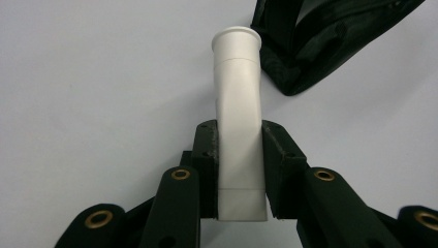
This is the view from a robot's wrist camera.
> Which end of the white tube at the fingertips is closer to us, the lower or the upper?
the lower end
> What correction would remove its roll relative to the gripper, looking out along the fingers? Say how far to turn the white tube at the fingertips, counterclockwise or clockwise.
0 degrees
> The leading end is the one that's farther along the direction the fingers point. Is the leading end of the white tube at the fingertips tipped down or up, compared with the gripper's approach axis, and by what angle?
53 degrees up
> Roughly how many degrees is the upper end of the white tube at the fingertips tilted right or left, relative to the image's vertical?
2 degrees left
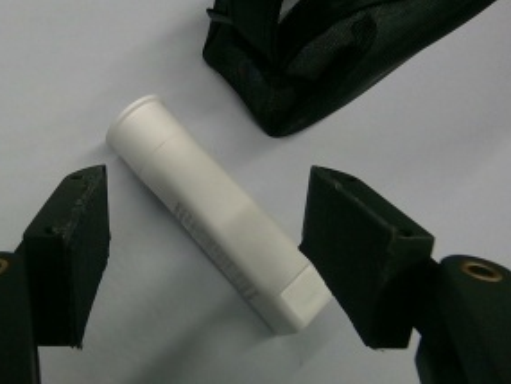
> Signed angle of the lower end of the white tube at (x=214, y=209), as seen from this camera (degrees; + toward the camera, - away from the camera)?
7
